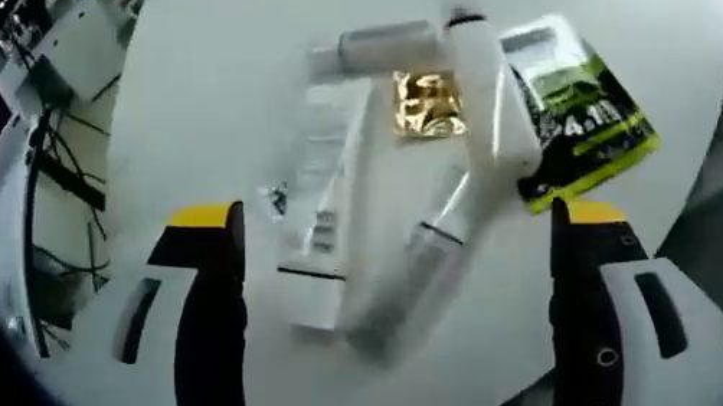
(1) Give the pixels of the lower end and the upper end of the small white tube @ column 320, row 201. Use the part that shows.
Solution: column 305, row 326 and column 343, row 74
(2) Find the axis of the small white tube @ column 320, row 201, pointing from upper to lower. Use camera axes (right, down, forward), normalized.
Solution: (-0.08, 0.93, -0.36)
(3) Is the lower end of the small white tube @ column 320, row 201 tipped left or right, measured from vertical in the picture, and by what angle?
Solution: 9 degrees left
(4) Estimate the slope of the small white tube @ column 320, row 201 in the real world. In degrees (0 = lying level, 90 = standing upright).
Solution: 4 degrees
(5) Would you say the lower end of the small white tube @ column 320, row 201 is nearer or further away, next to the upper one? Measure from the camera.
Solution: nearer
